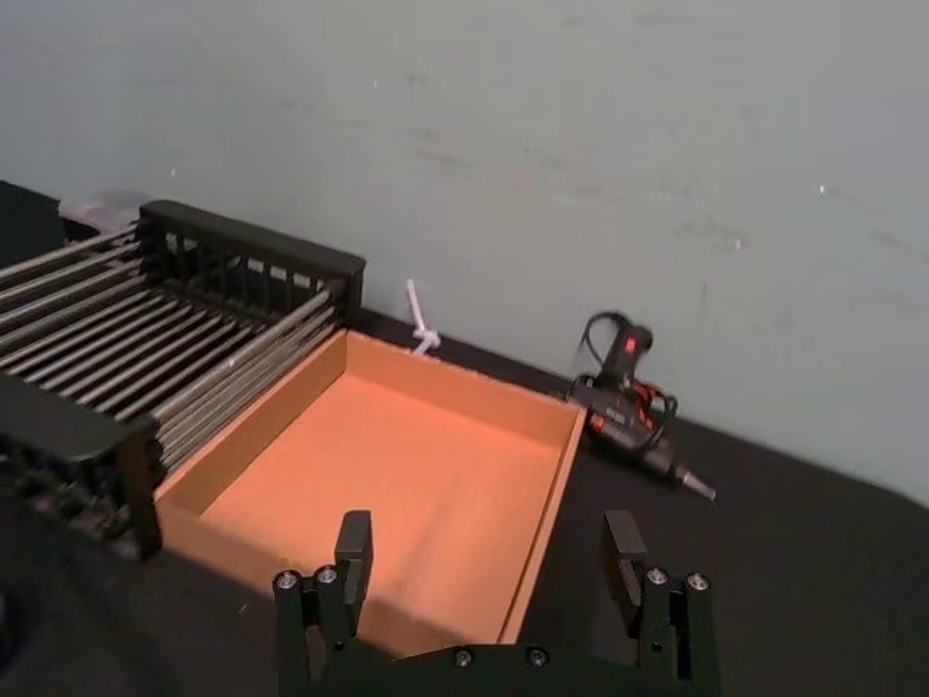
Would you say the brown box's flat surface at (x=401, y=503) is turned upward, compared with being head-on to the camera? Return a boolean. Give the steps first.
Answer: Normal (right, down, forward): [0.13, -0.84, -0.53]
Result: True
